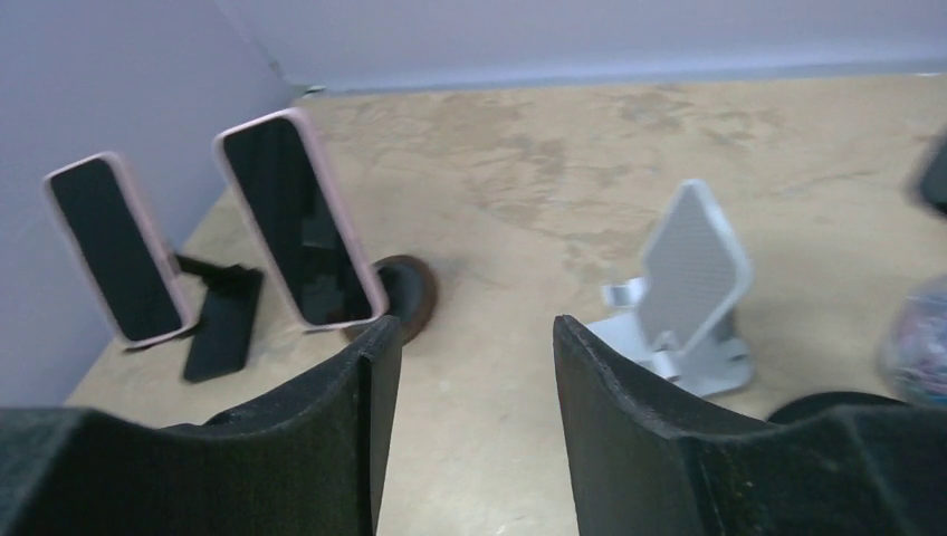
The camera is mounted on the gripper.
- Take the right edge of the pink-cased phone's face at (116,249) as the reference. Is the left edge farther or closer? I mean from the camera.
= Farther
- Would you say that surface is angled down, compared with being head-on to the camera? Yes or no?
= Yes
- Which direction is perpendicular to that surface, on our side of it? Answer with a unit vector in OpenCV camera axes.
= x=-0.16, y=0.24, z=-0.96
